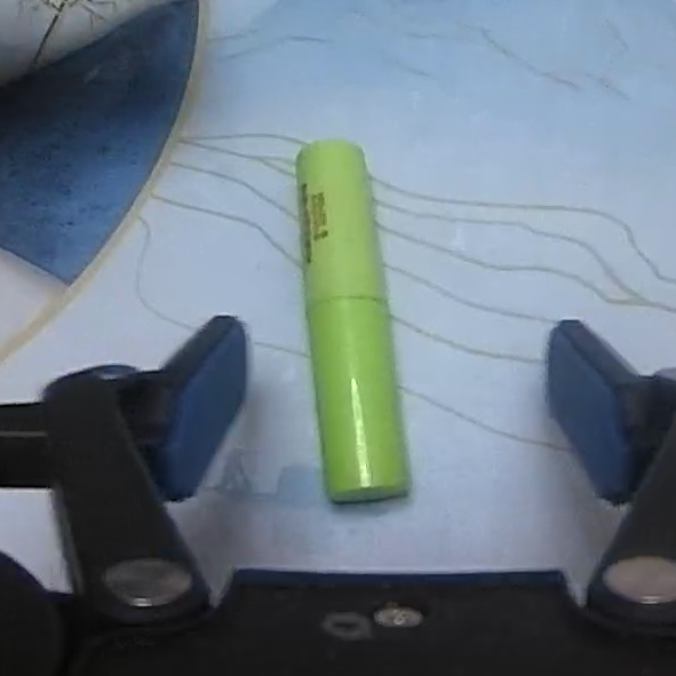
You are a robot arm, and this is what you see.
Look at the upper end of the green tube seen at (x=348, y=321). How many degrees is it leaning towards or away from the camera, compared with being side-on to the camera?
away from the camera by 22°
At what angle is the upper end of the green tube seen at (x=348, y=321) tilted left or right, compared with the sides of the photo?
left by 6°
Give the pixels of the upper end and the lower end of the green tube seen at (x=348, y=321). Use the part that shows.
(x=330, y=138) and (x=368, y=502)
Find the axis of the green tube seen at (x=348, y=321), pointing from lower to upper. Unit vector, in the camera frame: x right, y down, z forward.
[-0.09, -0.93, 0.35]
